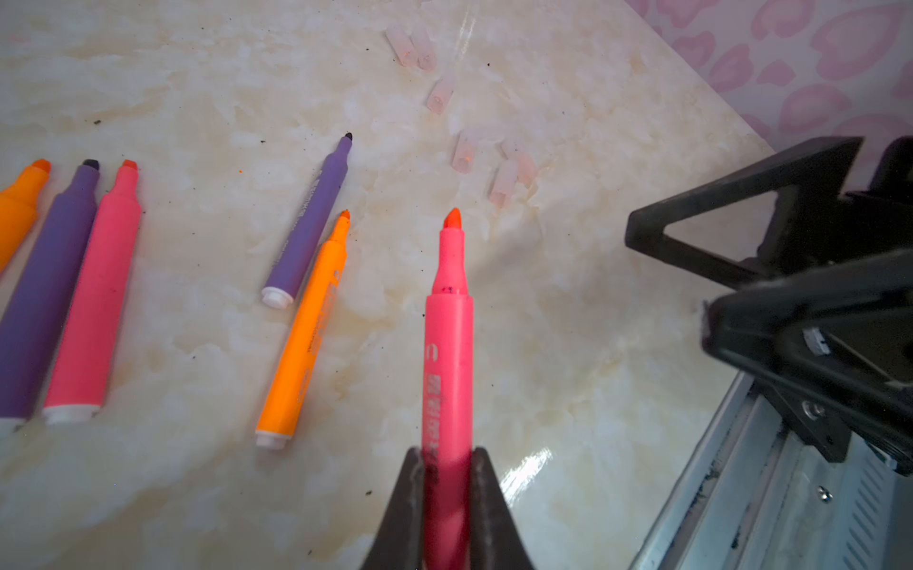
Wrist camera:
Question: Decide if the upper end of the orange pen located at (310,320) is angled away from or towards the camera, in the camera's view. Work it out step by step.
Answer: Ends: upper (346,210); lower (268,448)
Axis, lower to upper (right, down, forward): (0.12, -0.88, 0.46)
Result: away

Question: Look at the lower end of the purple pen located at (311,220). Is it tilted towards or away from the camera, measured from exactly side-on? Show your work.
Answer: Ends: lower (273,307); upper (350,132)
Axis, upper to lower (right, down, forward): (-0.15, 0.87, -0.47)
Result: towards

